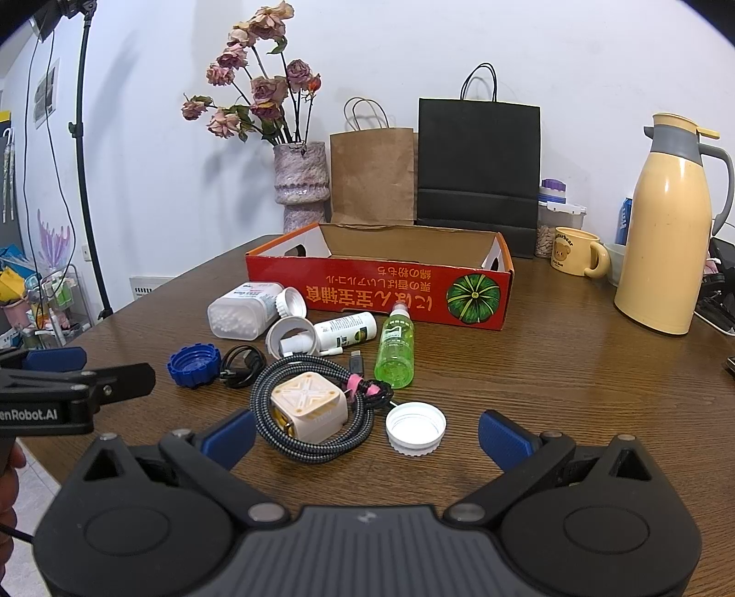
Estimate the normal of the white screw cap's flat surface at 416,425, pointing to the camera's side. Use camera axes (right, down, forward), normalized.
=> (-0.03, -0.89, -0.46)
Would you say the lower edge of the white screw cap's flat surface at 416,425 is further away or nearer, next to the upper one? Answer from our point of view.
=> nearer
